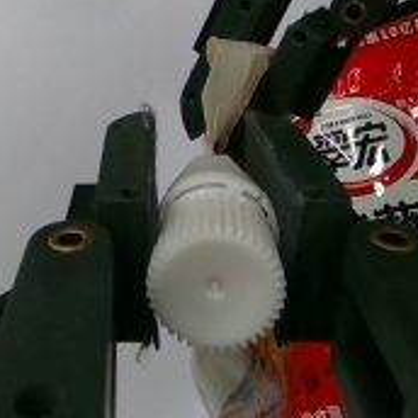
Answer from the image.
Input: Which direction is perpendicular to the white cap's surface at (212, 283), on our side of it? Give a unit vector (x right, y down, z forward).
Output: [0.04, 0.34, -0.94]
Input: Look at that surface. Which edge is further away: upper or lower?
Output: Lower.
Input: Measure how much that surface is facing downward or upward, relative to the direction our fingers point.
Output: 6° up.
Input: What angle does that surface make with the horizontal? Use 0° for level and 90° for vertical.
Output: 45°.
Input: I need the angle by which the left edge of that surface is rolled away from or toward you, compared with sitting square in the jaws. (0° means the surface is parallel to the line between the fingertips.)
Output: 5° away.
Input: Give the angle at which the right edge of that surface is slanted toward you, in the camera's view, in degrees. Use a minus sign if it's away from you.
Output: -2
